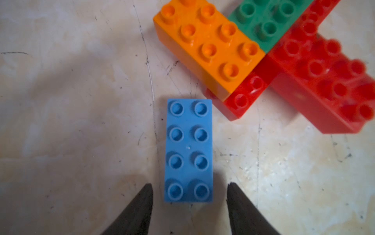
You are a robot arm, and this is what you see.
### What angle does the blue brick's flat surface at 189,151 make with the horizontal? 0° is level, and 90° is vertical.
3 degrees

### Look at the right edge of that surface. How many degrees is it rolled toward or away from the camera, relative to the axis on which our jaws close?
Toward by 2 degrees

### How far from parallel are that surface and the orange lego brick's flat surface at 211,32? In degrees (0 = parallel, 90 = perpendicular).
4 degrees

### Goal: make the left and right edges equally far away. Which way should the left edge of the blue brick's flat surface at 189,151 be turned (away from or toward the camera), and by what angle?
Turn it toward the camera by 2 degrees

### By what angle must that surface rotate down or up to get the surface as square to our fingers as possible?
Turn it down by 37 degrees

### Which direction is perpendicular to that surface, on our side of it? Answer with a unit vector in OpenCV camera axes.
(-0.05, -0.16, -0.99)

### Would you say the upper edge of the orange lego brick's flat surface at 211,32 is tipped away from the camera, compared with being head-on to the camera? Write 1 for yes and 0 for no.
1

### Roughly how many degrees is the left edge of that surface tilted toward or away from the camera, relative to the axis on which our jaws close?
Away by 2 degrees

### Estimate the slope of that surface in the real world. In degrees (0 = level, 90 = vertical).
3 degrees

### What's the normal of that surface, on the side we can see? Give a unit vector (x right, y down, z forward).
(-0.05, -0.09, -0.99)

